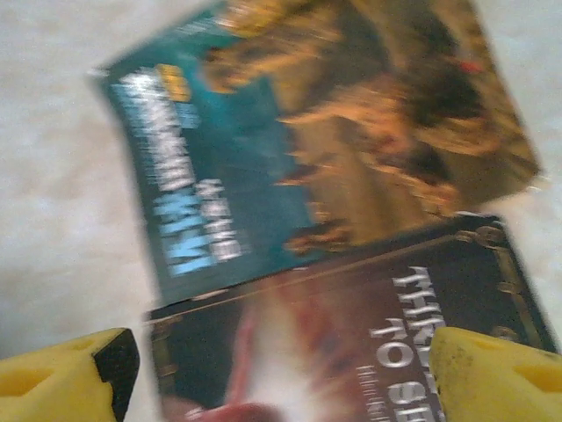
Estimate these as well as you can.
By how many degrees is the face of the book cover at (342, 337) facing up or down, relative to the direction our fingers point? Up by 35°.
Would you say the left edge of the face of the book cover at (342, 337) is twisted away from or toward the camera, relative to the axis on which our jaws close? Away from the camera.
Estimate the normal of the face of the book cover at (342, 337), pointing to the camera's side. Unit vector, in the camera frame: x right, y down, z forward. (-0.30, -0.17, -0.94)
